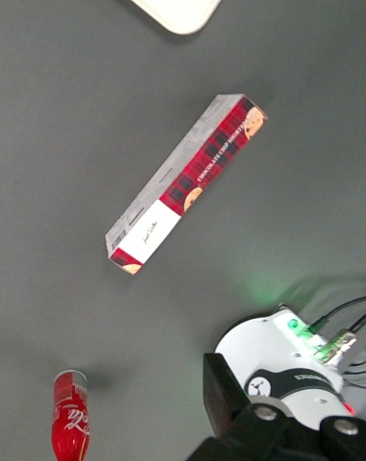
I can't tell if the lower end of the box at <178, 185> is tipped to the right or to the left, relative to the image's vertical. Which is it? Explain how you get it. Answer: Ends: lower <115, 263>; upper <248, 99>
Result: to the left
